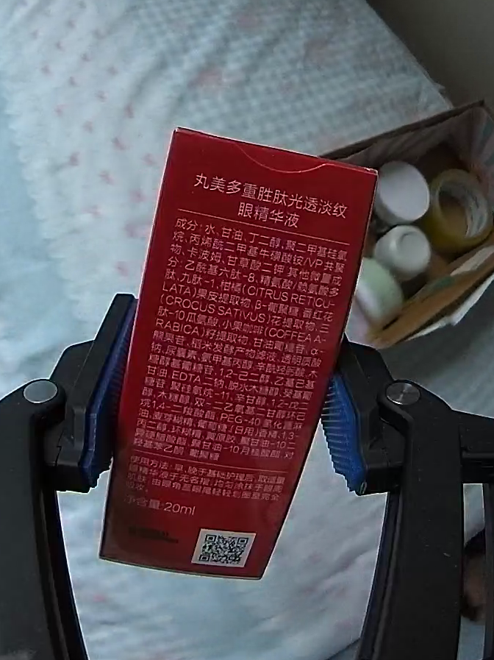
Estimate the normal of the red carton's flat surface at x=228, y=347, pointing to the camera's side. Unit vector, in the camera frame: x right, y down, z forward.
[0.10, 0.28, -0.95]
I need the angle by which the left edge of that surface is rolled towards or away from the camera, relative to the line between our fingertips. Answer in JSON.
{"direction": "towards", "degrees": 2}
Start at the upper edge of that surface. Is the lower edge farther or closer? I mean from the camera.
Farther.
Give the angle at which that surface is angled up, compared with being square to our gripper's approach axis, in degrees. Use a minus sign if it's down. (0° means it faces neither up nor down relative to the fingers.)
16
